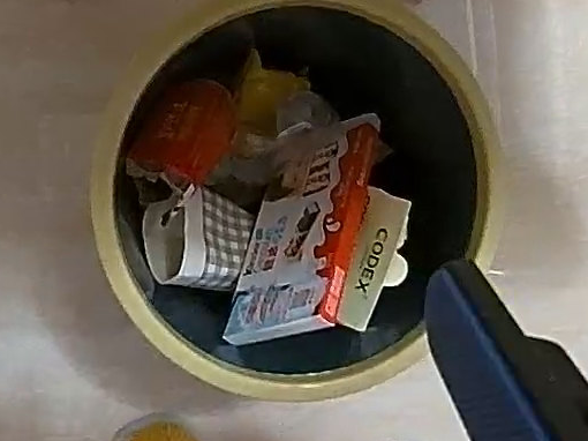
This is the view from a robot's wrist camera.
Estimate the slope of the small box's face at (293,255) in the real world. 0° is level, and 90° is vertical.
65 degrees
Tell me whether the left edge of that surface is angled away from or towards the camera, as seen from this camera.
away
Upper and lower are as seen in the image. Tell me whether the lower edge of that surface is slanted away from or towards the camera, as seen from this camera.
towards
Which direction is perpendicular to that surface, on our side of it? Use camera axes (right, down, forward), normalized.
[-0.70, -0.39, -0.60]
